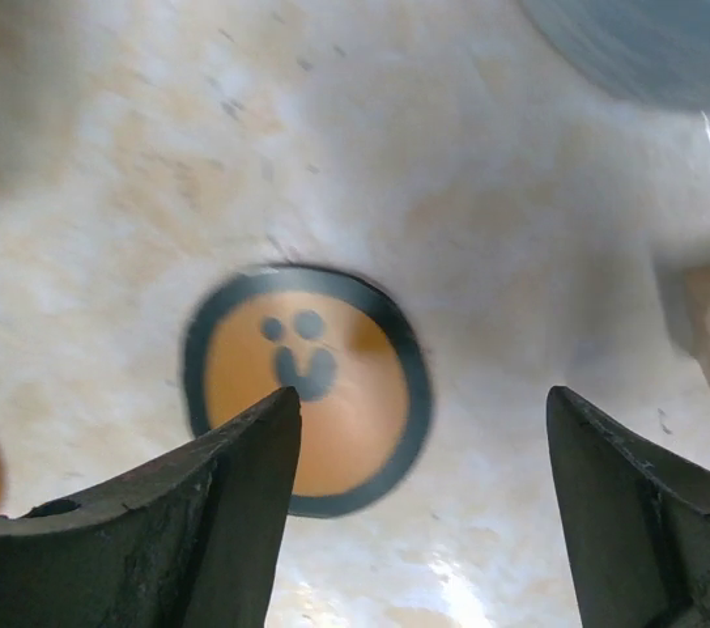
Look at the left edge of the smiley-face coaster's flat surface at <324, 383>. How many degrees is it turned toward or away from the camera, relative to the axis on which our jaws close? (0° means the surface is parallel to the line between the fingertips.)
14 deg away
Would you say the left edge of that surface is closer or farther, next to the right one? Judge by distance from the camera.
Farther
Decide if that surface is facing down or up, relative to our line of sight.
Down
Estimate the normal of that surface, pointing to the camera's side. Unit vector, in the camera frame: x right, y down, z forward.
x=-0.36, y=0.32, z=-0.88
